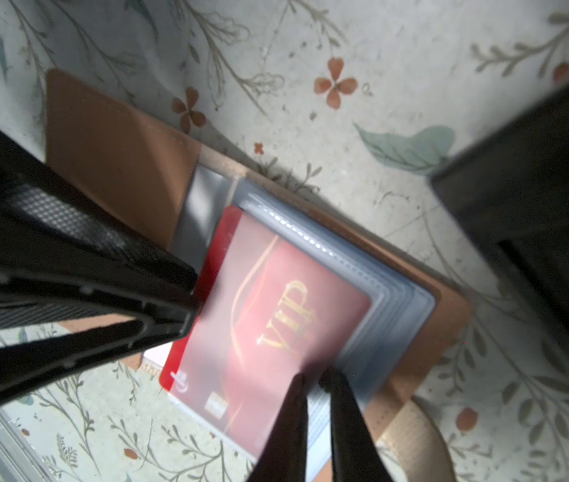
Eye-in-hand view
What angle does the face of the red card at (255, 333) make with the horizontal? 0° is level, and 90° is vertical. 6°.
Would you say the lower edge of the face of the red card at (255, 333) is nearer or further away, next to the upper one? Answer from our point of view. Further away.
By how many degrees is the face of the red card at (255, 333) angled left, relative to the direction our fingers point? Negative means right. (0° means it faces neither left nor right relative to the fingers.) 12
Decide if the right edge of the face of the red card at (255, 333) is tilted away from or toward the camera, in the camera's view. Toward.
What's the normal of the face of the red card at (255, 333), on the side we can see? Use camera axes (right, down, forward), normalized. x=-0.34, y=0.19, z=-0.92
